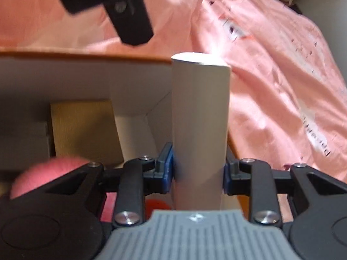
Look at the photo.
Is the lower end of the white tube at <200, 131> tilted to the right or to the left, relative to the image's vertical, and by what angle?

2 degrees to the left.

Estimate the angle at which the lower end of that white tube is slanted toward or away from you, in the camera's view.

25 degrees away from me.

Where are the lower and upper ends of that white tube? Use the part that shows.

<198, 210> and <202, 52>

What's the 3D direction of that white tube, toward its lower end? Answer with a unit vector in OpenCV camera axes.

[0.01, 0.93, 0.38]

